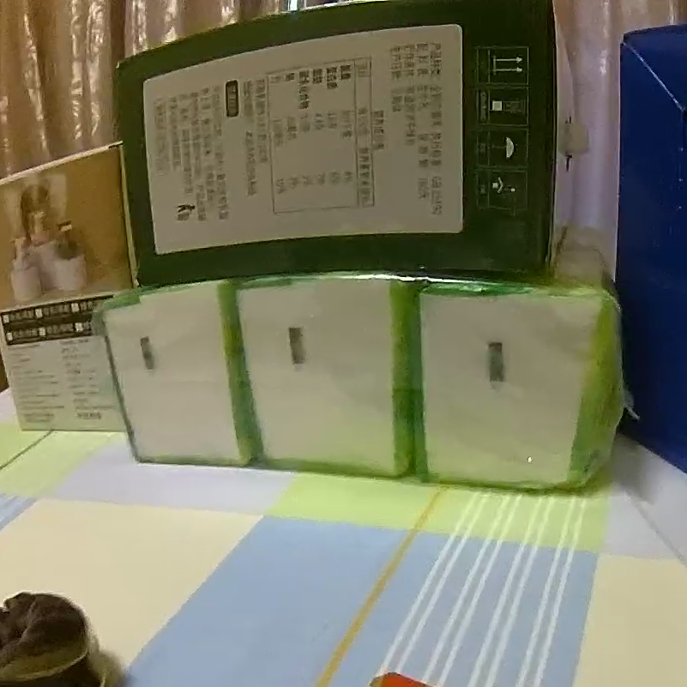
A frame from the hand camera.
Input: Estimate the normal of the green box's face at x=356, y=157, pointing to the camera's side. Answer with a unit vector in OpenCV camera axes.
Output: [-0.34, 0.28, -0.90]
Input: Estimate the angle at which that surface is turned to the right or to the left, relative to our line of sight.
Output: Left by 19°
